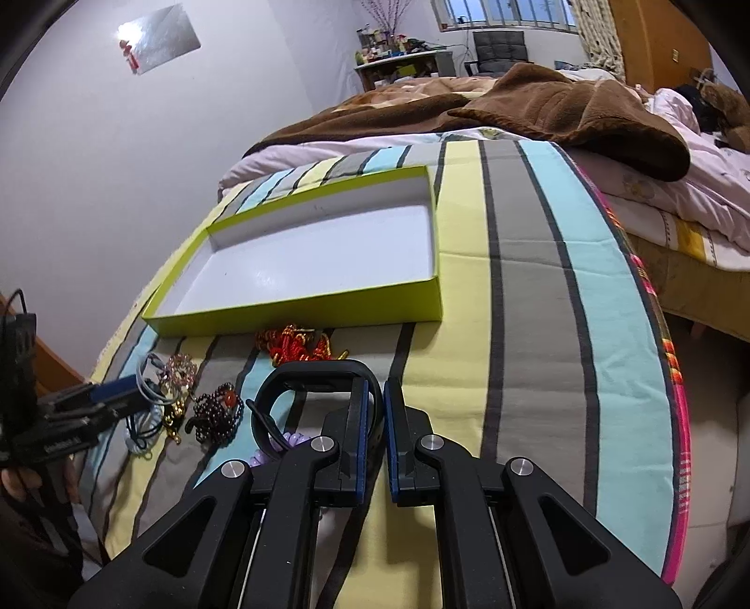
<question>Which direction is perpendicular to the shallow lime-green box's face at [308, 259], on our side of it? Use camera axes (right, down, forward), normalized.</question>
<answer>(-0.27, -0.64, -0.72)</answer>
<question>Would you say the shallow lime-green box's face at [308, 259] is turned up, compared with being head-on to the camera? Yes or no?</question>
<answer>Yes</answer>
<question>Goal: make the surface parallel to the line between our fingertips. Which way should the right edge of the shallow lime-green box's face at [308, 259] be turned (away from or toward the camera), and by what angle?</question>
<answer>Turn it 16° away from the camera</answer>
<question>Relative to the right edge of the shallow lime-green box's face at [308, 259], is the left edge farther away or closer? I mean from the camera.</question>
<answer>Farther away</answer>
